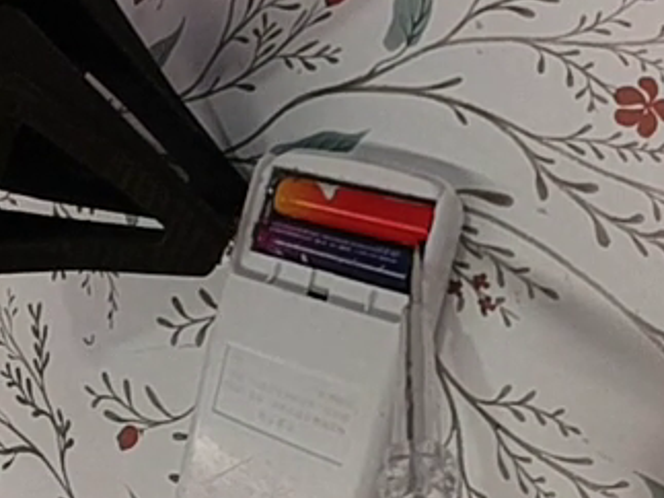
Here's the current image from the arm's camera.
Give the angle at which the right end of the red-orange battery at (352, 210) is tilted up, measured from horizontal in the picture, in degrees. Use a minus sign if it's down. -13
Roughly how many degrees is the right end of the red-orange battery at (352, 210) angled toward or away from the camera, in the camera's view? 29° toward
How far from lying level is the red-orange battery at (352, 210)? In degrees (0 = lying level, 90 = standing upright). 1°
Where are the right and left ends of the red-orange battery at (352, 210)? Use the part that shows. (430, 228) and (274, 192)
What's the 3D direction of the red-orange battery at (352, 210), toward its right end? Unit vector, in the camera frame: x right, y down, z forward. (0.84, 0.22, -0.49)
